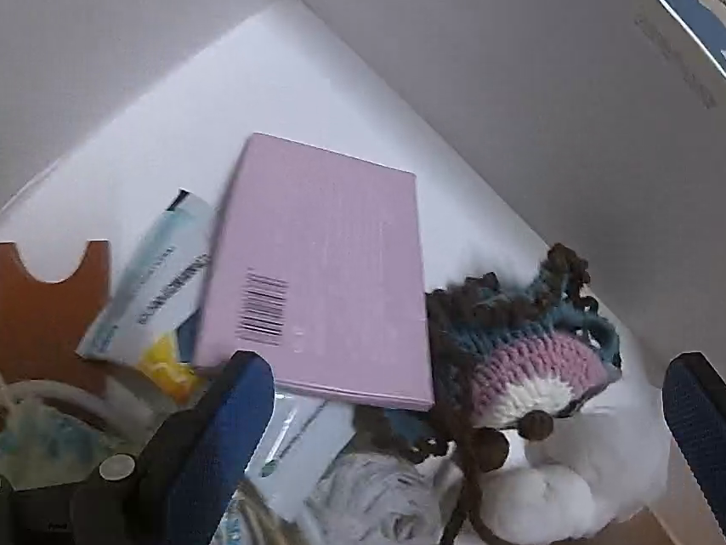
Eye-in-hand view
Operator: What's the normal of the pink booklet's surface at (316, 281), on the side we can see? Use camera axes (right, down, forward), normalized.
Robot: x=0.29, y=-0.57, z=-0.77
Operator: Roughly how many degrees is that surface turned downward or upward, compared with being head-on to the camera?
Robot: Up by 35°
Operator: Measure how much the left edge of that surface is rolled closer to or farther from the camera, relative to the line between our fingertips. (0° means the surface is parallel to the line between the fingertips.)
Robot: Closer by 25°
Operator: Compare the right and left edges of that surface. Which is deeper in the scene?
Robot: Right
